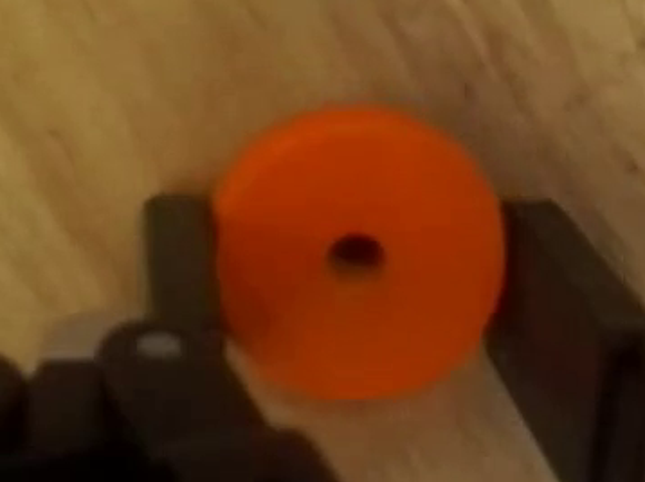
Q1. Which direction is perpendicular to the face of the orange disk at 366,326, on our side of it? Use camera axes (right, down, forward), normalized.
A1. (0.14, 0.22, -0.96)

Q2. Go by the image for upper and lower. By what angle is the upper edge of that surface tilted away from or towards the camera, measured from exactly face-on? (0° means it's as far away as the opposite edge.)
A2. 17° towards the camera.

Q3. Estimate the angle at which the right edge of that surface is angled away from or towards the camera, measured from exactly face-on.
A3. 10° away from the camera.

